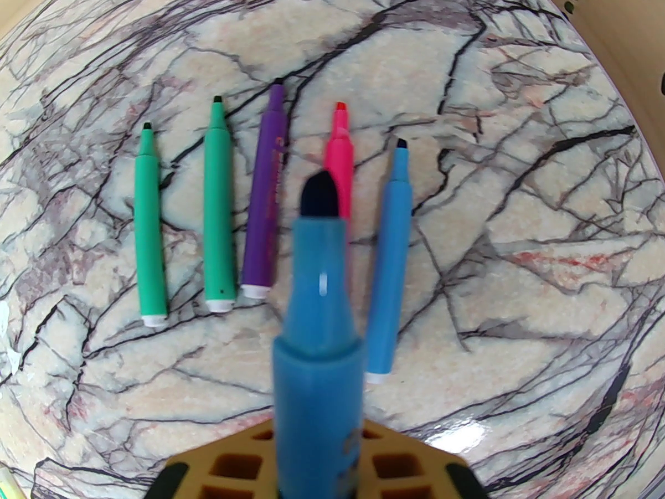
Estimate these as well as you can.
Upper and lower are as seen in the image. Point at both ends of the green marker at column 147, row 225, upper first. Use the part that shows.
column 147, row 123 and column 156, row 327

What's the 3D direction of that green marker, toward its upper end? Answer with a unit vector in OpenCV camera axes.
x=-0.17, y=-0.97, z=0.16

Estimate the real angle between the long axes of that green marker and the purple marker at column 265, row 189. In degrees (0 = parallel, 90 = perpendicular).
13°.

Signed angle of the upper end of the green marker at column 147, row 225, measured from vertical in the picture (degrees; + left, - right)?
3

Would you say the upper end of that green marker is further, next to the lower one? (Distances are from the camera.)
Yep.

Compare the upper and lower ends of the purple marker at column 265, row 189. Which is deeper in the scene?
Upper.

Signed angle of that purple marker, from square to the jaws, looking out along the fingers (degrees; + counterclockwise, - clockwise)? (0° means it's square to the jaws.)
-5

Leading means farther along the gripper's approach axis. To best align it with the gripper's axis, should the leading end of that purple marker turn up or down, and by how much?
Turn it 51° down.

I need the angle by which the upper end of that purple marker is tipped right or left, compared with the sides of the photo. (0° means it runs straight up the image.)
6° right.

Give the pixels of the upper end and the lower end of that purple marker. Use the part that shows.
column 278, row 79 and column 256, row 299

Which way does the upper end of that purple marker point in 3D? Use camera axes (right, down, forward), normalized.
x=0.05, y=-0.99, z=0.13

